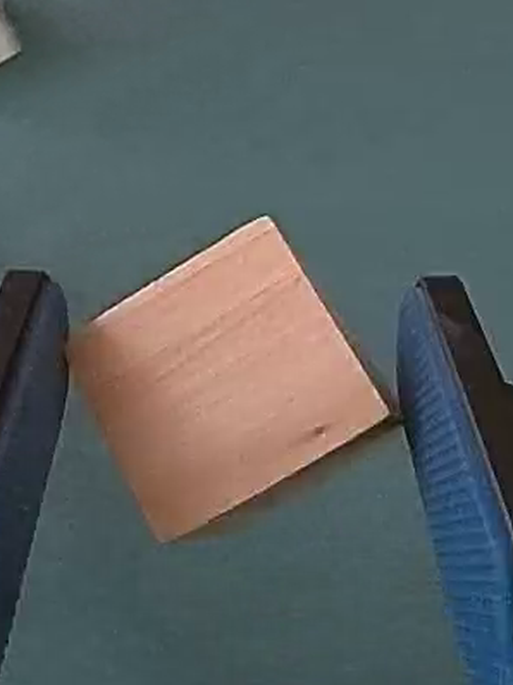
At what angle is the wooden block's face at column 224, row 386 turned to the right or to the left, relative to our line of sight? left by 18 degrees
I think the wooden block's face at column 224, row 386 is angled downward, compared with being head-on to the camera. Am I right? no
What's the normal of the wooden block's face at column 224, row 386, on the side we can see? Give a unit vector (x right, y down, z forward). [-0.28, -0.26, -0.93]
